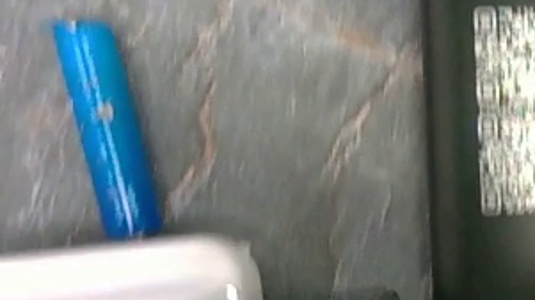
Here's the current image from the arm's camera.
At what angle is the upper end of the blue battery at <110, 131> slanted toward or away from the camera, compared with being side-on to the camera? 10 degrees away
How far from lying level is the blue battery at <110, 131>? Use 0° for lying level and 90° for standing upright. 1 degree
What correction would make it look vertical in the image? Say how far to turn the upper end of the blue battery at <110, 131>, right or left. turn it 15 degrees right
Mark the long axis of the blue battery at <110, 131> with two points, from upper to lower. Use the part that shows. <79, 19> and <139, 236>
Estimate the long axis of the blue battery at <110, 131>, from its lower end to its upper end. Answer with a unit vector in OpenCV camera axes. [-0.21, -0.97, 0.11]
